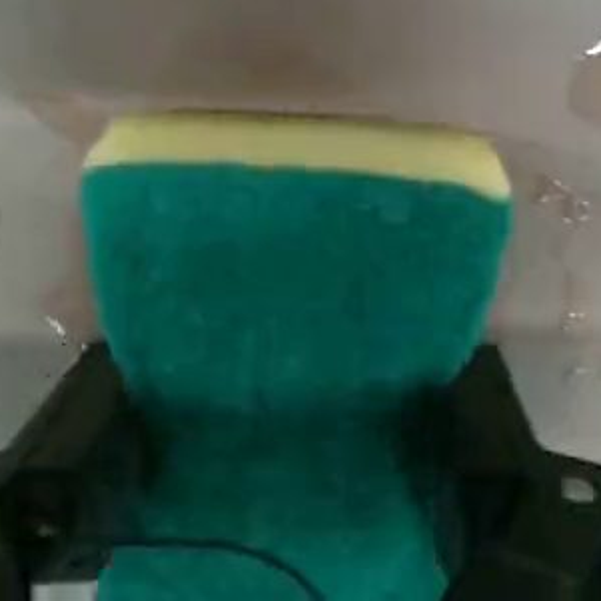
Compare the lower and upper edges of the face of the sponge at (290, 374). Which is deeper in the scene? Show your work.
Normal (right, down, forward): x=-0.01, y=0.45, z=-0.89
Result: Lower.

